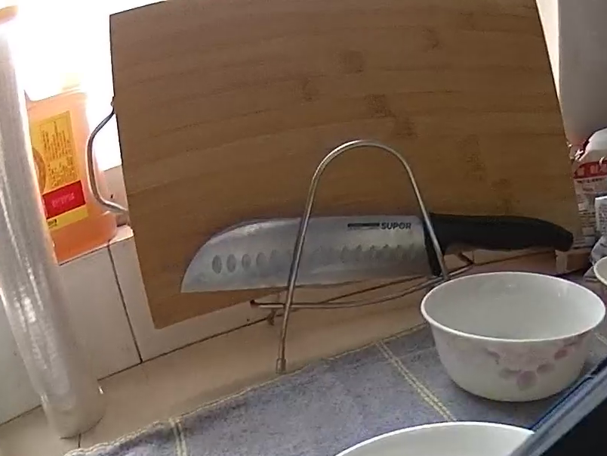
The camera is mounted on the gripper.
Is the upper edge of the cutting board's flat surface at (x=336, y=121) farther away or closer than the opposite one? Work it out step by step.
Normal (right, down, forward): (0.20, -0.15, -0.97)
Result: farther away
